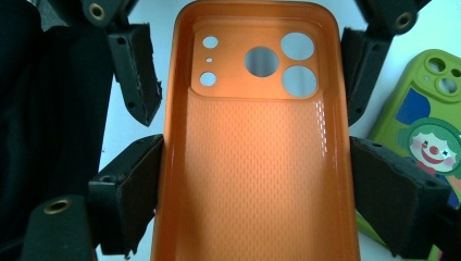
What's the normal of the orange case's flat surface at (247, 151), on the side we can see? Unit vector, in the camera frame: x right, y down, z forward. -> (-0.01, -0.23, -0.97)
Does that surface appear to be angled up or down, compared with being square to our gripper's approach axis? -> Up.
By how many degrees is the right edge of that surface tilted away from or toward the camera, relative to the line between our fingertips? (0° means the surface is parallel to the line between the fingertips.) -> 1° toward the camera.
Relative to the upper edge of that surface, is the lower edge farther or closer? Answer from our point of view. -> Closer.
